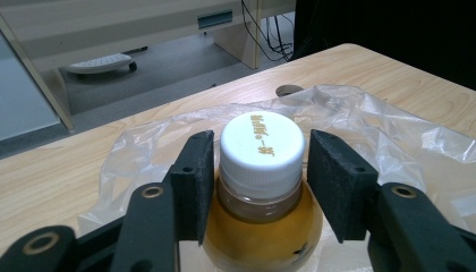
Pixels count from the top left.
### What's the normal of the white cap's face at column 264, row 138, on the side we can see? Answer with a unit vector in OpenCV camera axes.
x=0.03, y=-0.69, z=-0.72

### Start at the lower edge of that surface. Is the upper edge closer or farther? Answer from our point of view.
farther

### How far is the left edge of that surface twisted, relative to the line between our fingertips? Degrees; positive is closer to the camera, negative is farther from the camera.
2

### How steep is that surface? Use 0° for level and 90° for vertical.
5°

